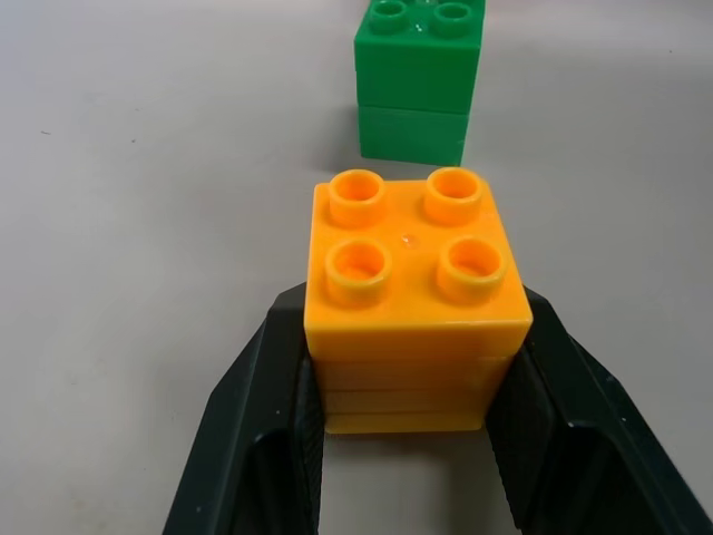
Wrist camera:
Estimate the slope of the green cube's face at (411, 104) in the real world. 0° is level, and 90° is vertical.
88 degrees.
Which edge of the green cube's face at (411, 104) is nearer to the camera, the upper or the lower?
Upper.
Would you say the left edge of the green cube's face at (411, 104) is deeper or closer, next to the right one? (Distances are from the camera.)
Deeper.
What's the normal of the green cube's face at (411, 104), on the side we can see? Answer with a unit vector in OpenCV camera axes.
(-0.24, 0.81, -0.53)
